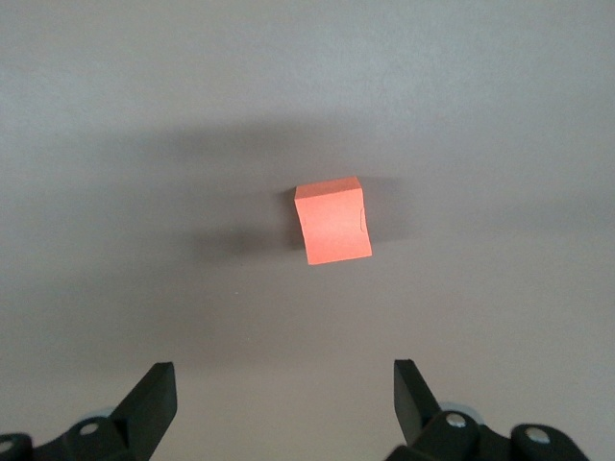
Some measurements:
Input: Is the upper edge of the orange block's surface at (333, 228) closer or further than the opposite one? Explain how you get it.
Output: Normal (right, down, forward): [-0.03, 0.27, -0.96]
Result: Closer.
